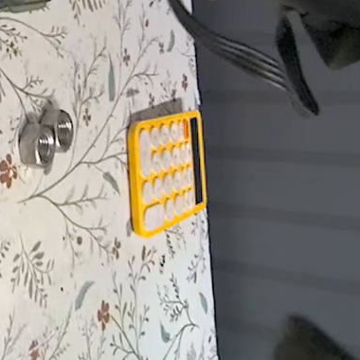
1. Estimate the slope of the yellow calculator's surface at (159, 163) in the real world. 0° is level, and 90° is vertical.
5°
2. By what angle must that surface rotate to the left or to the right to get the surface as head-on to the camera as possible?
turn it to the left by 65°
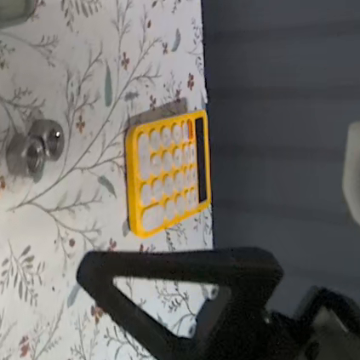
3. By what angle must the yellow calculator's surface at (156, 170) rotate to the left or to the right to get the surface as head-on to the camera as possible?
turn it to the left by 64°
